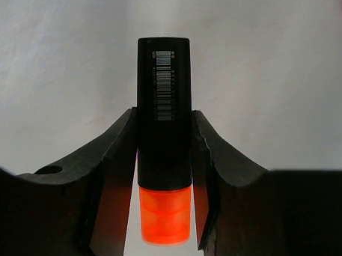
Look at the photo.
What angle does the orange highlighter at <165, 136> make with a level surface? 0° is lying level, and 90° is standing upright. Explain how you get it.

Ends: upper <164, 37>; lower <165, 245>
Axis, lower to upper (right, down, forward): [-0.01, -0.98, -0.21]
Up: [0.14, 0.38, -0.92]
Result: 10°

